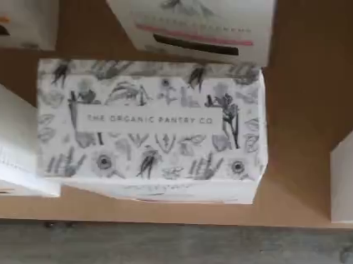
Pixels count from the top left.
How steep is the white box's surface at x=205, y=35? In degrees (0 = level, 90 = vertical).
87°
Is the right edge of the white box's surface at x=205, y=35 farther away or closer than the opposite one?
closer
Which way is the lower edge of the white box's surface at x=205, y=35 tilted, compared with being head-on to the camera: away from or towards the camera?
away
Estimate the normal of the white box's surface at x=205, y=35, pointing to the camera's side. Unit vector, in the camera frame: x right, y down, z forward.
[-0.15, 0.97, -0.18]
